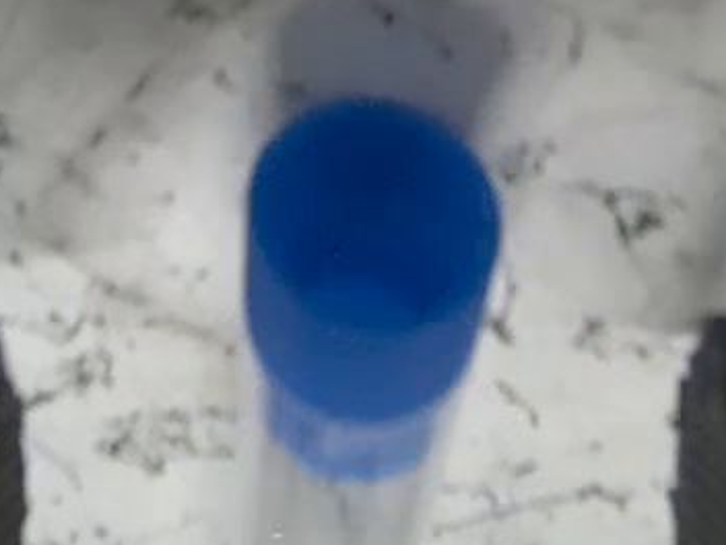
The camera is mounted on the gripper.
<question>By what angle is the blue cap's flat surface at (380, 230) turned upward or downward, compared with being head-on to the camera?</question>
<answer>upward by 24°</answer>
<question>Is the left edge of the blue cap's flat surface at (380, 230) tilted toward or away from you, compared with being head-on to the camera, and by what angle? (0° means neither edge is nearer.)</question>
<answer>toward me by 5°</answer>
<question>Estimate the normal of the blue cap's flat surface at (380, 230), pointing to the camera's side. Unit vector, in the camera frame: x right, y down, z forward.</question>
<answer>[0.08, -0.39, -0.92]</answer>
